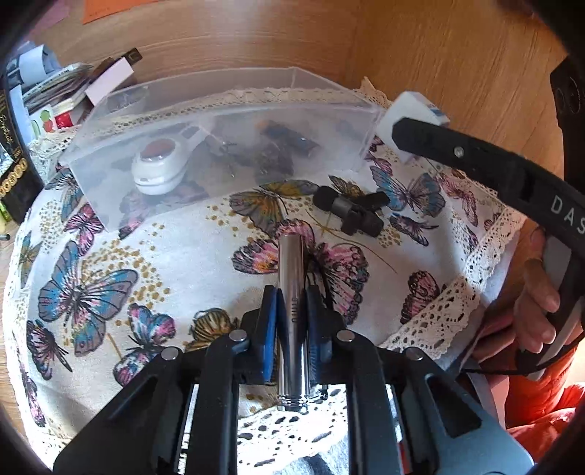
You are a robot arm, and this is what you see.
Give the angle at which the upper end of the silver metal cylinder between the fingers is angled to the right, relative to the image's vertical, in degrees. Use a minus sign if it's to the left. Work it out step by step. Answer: Ends: upper 290,234; lower 295,412
Result: -1
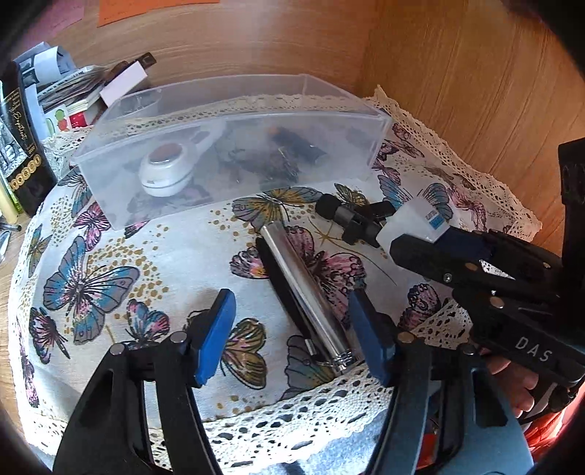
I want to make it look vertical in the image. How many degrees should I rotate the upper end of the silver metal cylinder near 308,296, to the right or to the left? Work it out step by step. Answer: Ends: upper 270,222; lower 347,368
Result: turn it 28 degrees right
